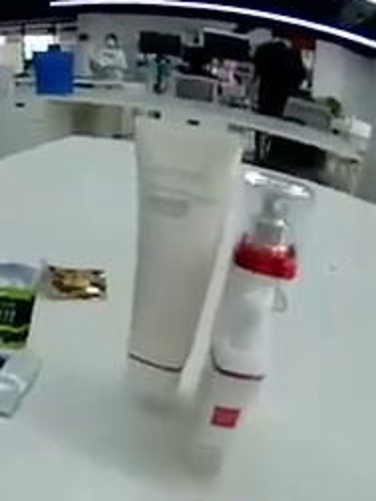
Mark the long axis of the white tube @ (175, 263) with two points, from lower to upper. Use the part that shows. (147, 402) and (193, 123)
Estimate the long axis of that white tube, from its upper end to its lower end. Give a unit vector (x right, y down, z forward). [-0.17, 0.92, 0.36]
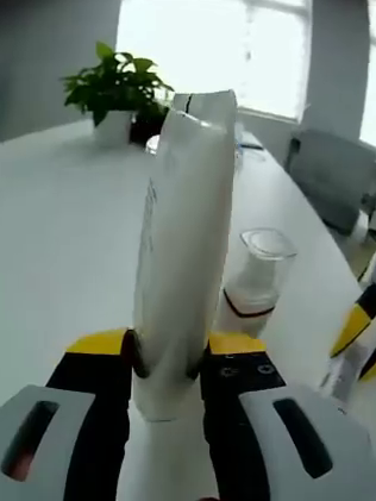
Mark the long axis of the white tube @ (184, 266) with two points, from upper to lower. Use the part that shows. (203, 109) and (156, 421)
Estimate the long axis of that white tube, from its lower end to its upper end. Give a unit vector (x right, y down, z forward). [0.13, -0.91, -0.38]
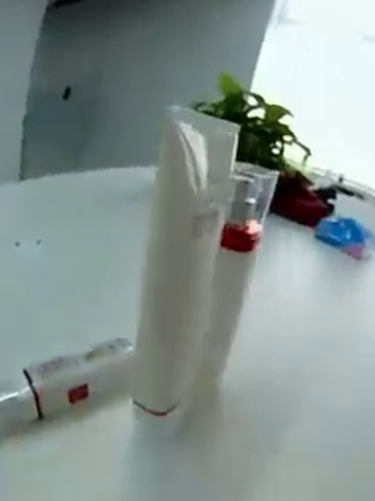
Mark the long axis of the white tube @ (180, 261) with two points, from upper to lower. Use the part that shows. (204, 110) and (161, 417)
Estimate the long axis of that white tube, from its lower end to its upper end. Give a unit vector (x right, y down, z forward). [0.13, -0.92, -0.37]
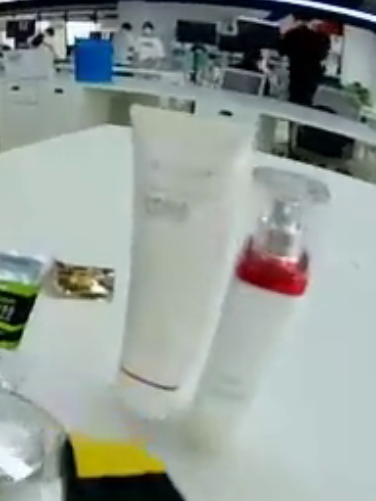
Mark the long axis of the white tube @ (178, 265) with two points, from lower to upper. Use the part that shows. (139, 413) and (200, 113)
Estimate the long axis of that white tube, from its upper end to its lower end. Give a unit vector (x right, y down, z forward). [-0.19, 0.90, 0.39]
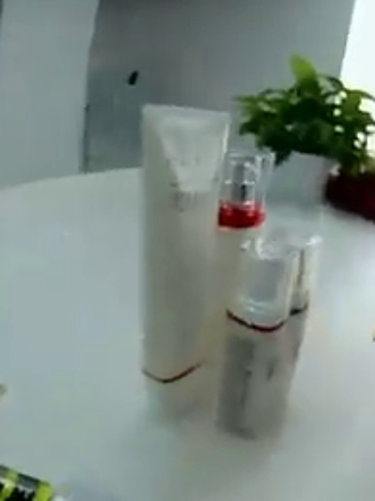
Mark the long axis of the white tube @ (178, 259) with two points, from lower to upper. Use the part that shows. (174, 415) and (190, 106)
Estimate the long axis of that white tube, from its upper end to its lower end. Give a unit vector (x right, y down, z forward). [-0.05, 0.95, 0.32]
